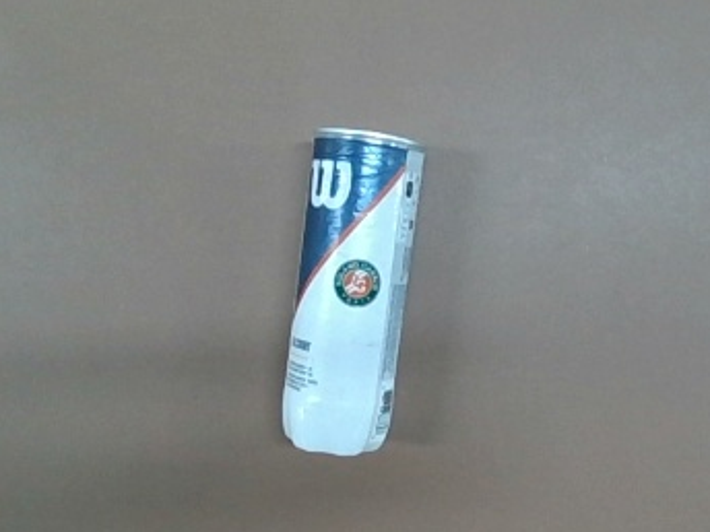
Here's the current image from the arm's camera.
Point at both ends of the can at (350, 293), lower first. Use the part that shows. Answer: (327, 453) and (374, 131)
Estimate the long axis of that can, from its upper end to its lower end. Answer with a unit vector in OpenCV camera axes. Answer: x=-0.15, y=0.99, z=0.03
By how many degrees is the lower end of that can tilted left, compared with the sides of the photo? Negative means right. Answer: 8
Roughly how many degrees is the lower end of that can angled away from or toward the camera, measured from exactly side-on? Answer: away by 4 deg
